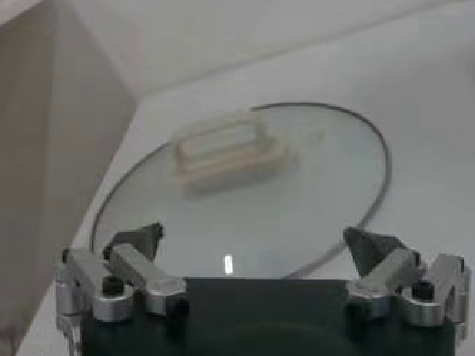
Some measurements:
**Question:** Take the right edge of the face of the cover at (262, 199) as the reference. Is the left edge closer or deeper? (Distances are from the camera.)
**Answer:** deeper

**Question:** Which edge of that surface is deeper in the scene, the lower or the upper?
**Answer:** upper

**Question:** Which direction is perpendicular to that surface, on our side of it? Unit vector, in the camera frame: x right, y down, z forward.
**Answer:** [-0.33, -0.76, -0.56]

